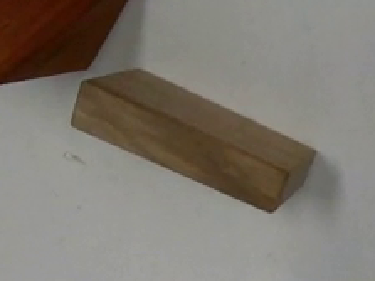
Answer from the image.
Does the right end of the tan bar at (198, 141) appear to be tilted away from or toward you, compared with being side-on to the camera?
Toward me
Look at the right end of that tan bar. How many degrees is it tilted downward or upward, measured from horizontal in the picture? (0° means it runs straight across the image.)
Downward by 24 degrees
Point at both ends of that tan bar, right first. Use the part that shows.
(301, 188) and (79, 87)
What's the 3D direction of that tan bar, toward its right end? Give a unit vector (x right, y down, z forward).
(0.87, 0.41, -0.28)
